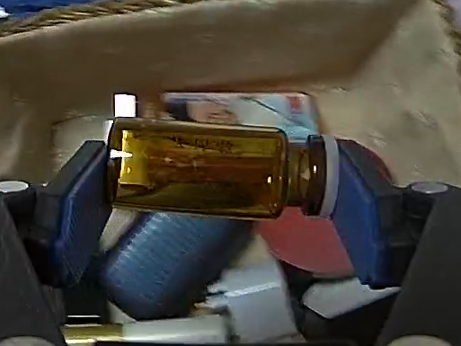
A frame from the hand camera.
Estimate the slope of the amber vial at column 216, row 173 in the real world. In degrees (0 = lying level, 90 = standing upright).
2°
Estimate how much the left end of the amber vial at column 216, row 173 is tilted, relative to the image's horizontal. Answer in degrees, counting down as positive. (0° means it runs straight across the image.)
-3
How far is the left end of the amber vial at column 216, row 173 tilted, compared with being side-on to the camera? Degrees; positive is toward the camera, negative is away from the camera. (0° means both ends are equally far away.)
2
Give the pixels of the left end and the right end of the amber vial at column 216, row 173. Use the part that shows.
column 106, row 165 and column 326, row 178
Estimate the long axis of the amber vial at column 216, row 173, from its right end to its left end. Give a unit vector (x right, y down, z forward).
(-1.00, -0.05, -0.05)
